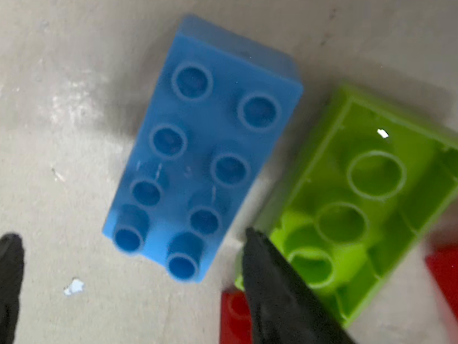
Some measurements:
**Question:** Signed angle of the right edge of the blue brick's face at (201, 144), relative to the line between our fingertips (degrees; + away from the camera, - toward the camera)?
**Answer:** -16

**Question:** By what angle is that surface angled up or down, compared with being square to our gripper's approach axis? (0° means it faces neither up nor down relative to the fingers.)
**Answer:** 10 degrees up

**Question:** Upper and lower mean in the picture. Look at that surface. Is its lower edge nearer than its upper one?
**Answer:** no

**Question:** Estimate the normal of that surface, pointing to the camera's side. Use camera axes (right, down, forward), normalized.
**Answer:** (-0.04, 0.54, -0.84)

